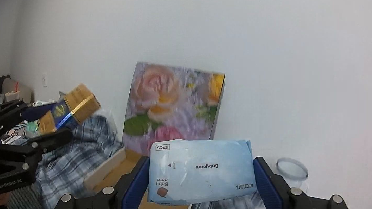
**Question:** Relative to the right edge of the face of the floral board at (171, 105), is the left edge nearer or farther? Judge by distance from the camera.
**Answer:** farther

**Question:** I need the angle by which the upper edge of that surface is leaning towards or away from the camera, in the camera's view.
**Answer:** away by 1°

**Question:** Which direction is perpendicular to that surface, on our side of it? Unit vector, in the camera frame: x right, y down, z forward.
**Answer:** x=-0.31, y=-0.02, z=-0.95

